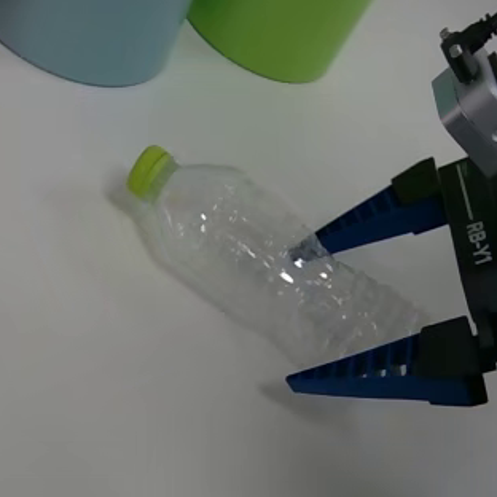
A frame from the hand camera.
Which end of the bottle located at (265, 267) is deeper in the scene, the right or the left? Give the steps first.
Ends: left (129, 175); right (398, 358)
Axis, right to left (right, down, forward): [-0.81, -0.55, -0.19]
Result: Right
